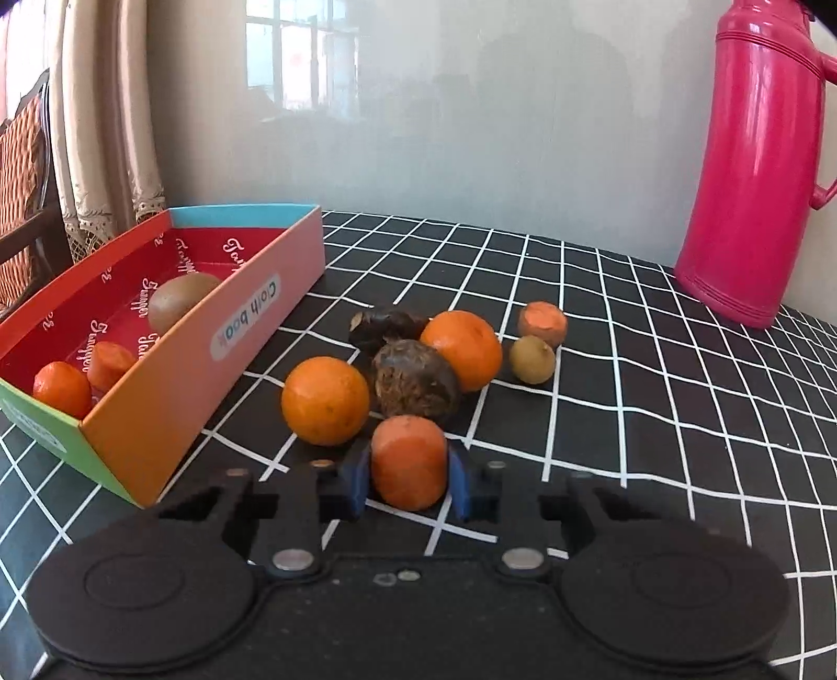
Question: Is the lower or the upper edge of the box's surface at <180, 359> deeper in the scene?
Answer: Lower

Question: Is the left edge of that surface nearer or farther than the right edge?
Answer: Nearer

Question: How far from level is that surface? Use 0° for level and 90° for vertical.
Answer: 88 deg

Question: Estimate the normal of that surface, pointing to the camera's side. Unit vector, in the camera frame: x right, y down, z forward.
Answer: (0.98, 0.16, -0.12)

